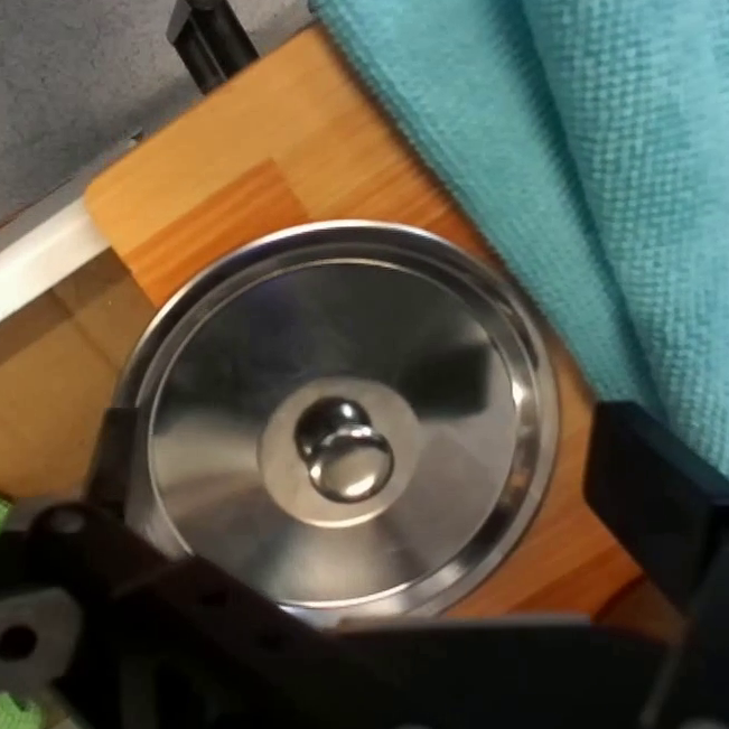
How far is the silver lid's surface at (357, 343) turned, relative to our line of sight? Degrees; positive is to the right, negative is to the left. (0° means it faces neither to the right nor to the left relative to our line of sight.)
9
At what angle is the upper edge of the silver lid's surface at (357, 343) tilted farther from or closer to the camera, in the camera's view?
Closer by 15°
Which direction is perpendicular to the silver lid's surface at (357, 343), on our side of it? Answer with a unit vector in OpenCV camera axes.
[0.17, 0.28, -0.95]
